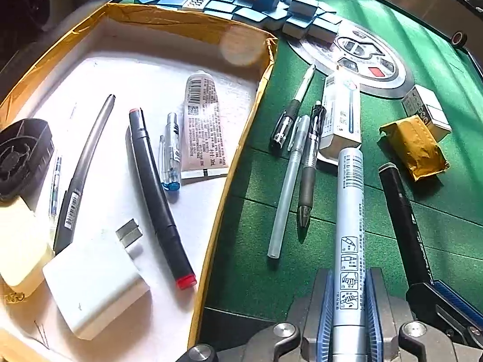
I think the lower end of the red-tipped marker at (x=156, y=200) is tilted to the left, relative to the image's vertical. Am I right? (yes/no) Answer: no
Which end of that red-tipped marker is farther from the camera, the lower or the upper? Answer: upper
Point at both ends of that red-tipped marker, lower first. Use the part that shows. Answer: (x=191, y=289) and (x=134, y=108)
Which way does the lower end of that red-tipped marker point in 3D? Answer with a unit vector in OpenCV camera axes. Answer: [0.41, 0.80, -0.44]
